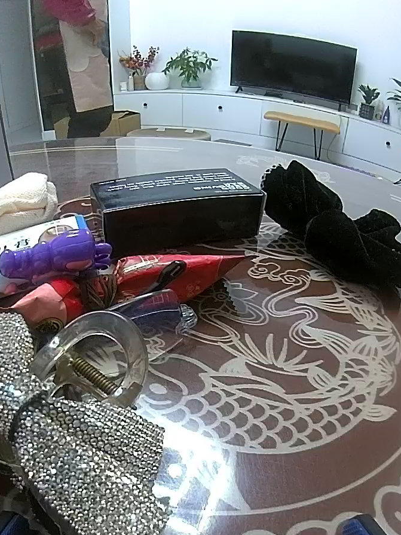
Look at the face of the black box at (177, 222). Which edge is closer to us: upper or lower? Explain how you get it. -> Normal (right, down, forward): x=0.36, y=0.52, z=-0.78
Result: Upper.
